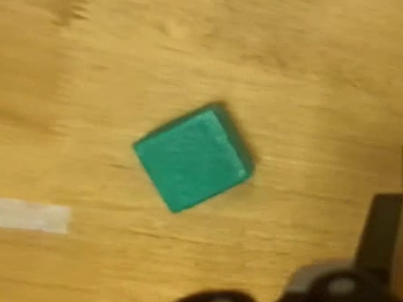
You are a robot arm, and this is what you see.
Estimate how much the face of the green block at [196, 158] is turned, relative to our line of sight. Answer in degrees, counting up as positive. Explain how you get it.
Normal (right, down, forward): x=-0.19, y=0.18, z=-0.96
Result: -11
